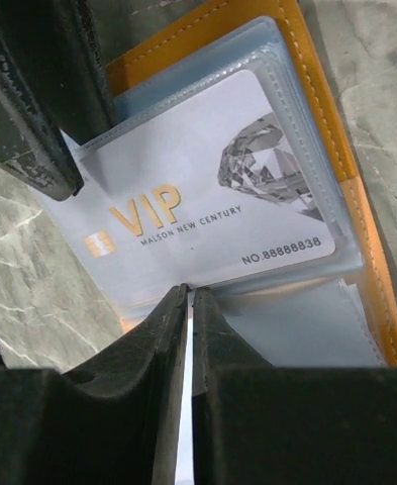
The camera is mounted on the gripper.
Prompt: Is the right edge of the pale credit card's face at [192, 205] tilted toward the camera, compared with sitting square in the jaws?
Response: Yes

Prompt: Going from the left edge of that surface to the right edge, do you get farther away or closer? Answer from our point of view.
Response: Closer

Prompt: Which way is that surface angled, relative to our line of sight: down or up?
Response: Down

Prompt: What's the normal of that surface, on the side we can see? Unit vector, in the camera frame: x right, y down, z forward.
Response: (-0.36, 0.44, -0.82)

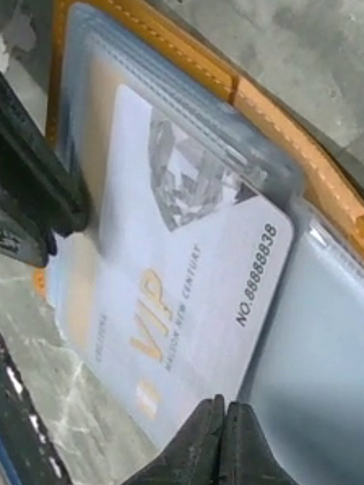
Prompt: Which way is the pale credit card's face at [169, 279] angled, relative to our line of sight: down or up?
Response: Down

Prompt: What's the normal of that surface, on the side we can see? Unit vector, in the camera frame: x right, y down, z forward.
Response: (-0.78, 0.24, -0.58)

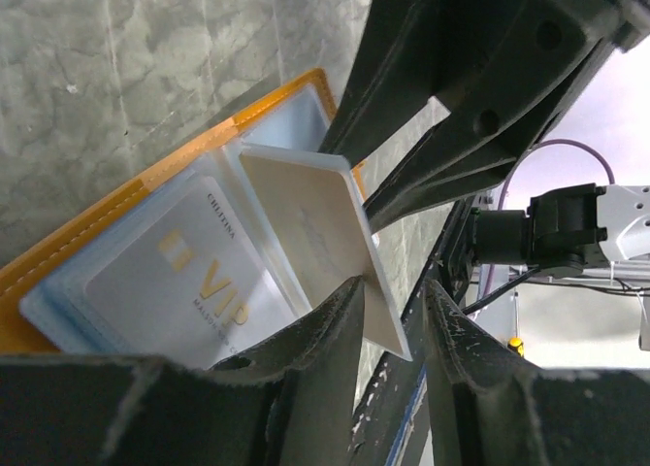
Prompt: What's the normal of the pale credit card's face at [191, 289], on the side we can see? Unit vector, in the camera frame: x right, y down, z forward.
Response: (0.84, 0.01, -0.54)

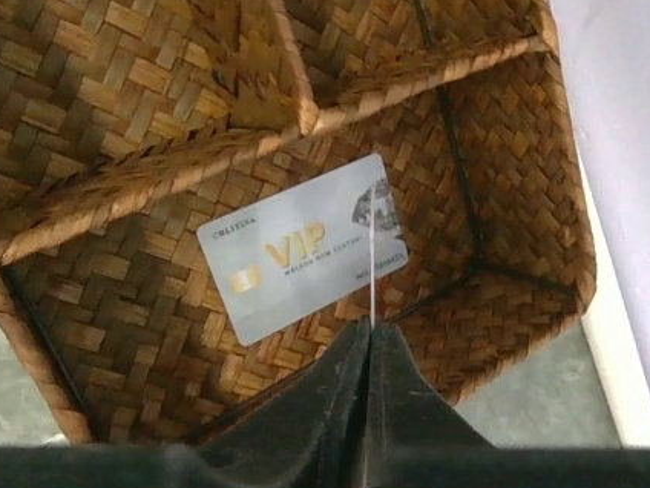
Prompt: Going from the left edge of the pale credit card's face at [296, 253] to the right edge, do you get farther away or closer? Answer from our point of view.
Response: Farther away

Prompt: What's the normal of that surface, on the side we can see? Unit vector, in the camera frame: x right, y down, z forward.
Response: (0.42, 0.18, -0.89)

